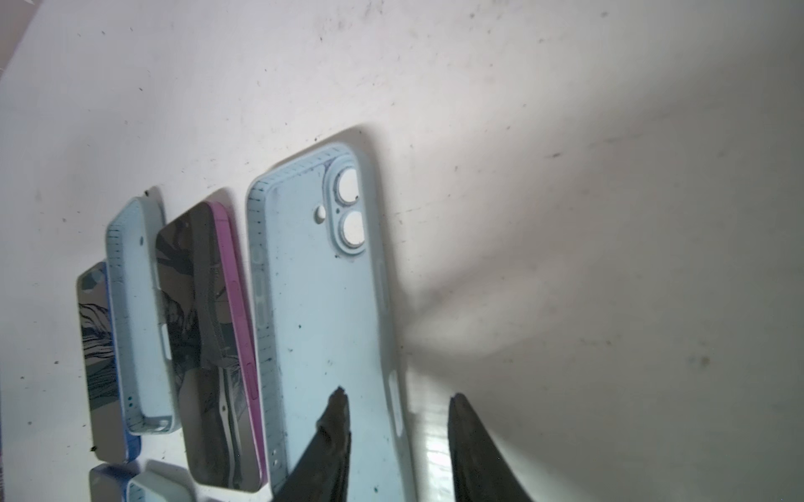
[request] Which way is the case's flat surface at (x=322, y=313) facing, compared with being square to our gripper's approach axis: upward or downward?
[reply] Up
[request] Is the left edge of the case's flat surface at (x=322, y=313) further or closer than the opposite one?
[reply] Further
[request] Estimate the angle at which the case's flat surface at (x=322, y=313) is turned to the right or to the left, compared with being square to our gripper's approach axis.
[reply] Left by 31 degrees
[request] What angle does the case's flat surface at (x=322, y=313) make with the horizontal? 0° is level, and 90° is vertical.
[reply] 0 degrees
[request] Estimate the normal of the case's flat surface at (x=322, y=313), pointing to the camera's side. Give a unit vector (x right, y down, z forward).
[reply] x=-0.46, y=0.01, z=-0.89
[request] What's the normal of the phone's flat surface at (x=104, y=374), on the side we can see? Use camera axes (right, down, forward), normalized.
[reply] x=-0.45, y=0.02, z=-0.89
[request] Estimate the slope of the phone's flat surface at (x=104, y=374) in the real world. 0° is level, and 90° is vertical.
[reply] 1 degree
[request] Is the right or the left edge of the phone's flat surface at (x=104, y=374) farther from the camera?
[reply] Left
